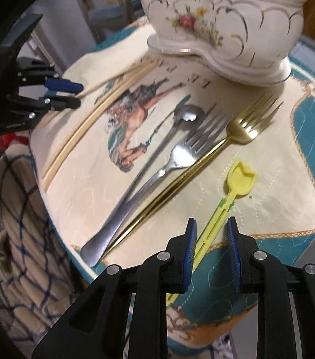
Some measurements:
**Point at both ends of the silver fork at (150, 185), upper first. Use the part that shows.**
(227, 115) and (83, 261)

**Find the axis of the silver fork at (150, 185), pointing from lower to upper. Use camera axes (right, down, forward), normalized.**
x=0.72, y=-0.70, z=-0.02

